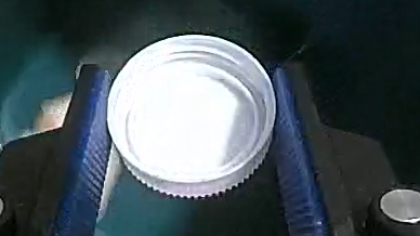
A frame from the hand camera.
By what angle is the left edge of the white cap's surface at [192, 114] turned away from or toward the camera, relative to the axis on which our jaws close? 2° away from the camera
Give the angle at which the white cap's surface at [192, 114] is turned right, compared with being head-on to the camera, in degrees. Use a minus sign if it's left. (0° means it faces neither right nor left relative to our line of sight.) -1
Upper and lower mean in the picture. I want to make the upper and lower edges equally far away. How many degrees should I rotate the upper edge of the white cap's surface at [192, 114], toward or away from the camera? turn it 21° toward the camera
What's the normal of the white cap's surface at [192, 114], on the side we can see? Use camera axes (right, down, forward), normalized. x=0.00, y=-0.35, z=-0.94
